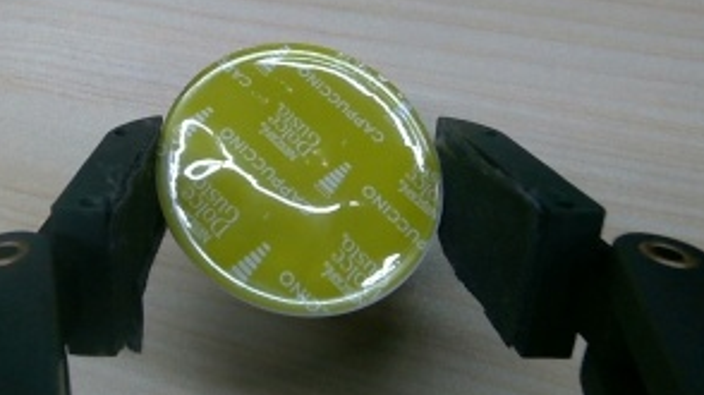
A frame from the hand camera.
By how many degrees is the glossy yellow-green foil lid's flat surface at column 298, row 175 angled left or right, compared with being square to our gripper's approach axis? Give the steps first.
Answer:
Normal (right, down, forward): (0.15, -0.07, -0.99)
Fingers: (-0.18, -0.44, 0.88)
Result: Left by 2°.
